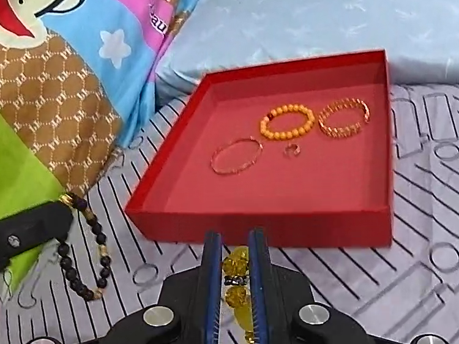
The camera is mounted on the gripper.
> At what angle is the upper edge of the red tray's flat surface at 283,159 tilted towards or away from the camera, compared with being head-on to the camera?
Away by 47°.
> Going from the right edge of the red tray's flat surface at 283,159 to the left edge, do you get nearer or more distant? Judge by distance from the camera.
More distant.
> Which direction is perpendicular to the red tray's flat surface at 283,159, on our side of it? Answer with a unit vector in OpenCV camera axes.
[-0.35, -0.68, -0.64]
